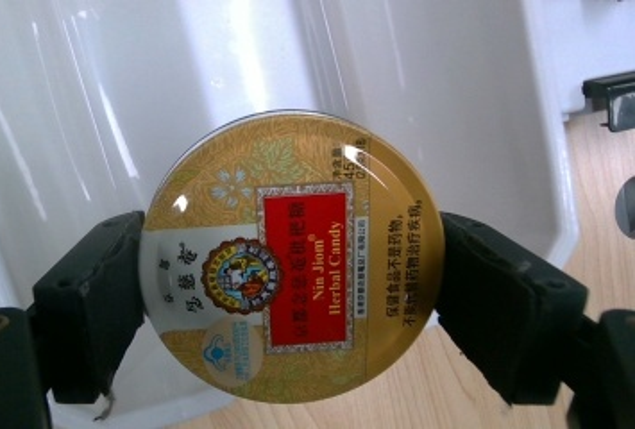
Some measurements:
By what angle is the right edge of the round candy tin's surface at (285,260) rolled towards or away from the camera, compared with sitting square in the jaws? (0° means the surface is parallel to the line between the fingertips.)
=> 1 deg away.
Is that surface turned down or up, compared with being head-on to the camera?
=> Down.
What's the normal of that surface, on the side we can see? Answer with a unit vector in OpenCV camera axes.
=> (0.18, 0.19, -0.96)
